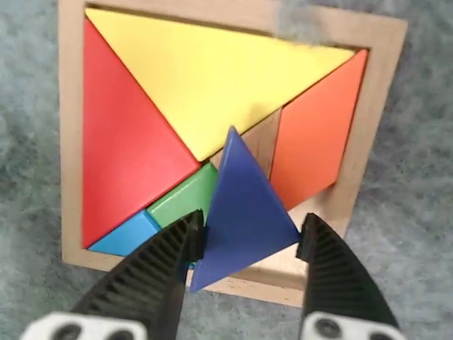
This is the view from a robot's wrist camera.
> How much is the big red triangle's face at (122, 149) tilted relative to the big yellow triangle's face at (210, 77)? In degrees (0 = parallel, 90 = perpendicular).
2 degrees.
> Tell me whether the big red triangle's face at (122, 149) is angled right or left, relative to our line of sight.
Left.
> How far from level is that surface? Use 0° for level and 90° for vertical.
1 degree.
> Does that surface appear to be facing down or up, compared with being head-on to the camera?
Down.
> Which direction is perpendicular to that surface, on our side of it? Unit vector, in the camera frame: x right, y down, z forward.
[-0.14, 0.29, -0.95]
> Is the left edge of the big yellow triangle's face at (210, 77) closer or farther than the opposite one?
Farther.
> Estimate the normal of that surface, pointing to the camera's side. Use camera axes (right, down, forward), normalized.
[-0.12, 0.27, -0.96]
